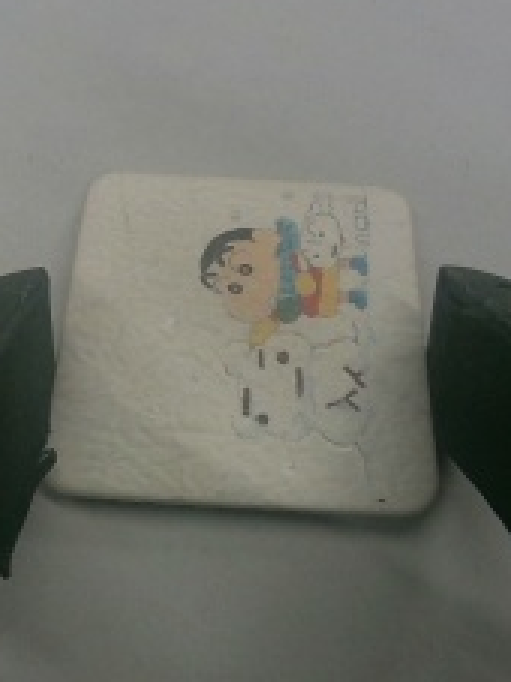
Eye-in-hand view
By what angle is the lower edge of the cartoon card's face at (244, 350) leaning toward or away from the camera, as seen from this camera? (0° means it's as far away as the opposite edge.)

toward by 21 degrees

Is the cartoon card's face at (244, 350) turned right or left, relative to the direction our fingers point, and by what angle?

left by 1 degree

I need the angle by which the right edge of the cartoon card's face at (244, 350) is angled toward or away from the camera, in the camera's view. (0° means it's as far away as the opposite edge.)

away by 4 degrees

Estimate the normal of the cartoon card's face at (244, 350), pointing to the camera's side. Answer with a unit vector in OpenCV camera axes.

(0.08, -0.38, -0.92)

